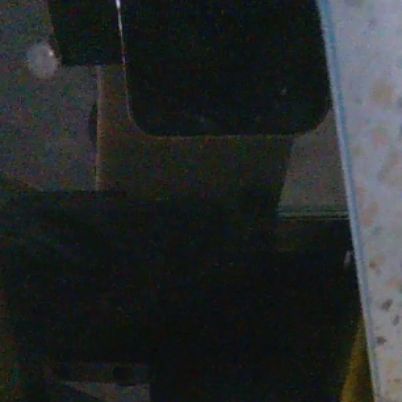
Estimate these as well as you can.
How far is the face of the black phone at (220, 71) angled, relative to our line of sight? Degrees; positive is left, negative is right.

-5

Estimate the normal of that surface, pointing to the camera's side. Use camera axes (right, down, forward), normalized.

x=0.06, y=0.25, z=-0.97

